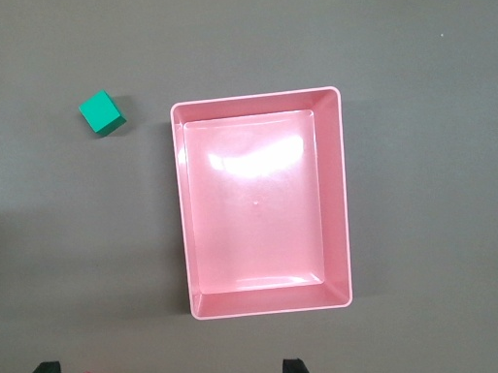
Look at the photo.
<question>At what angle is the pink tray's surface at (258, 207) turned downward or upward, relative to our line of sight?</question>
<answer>3° downward</answer>
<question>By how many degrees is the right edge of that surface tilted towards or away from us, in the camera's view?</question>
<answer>7° away from us</answer>
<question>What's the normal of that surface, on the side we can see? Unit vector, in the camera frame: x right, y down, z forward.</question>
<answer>[0.09, 0.00, -1.00]</answer>
